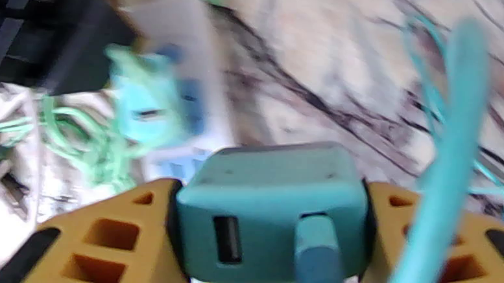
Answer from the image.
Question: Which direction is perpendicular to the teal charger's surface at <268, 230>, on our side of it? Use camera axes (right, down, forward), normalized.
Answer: (-0.06, 0.29, -0.96)

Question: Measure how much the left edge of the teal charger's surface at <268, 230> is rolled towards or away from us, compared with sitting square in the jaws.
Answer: 0°.

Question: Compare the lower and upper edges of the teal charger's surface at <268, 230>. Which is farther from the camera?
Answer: The lower edge.

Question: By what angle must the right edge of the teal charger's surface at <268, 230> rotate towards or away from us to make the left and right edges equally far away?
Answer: Turn it away from us by 1°.

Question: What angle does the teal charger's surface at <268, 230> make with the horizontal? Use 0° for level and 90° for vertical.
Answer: 20°.

